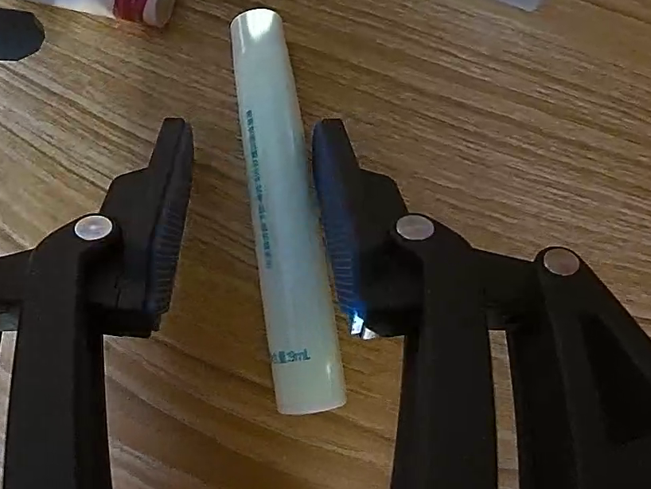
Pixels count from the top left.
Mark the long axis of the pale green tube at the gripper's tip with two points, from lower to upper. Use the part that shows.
(315, 412) and (253, 10)
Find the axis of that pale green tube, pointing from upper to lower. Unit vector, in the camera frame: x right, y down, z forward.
x=0.18, y=0.98, z=-0.13
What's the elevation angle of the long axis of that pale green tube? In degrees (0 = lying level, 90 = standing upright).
2 degrees
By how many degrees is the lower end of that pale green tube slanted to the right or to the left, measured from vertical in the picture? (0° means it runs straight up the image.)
9 degrees right
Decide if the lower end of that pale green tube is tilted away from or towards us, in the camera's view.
Towards
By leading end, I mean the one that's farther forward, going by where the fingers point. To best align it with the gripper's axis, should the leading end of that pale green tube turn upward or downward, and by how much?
Turn it 39 degrees down
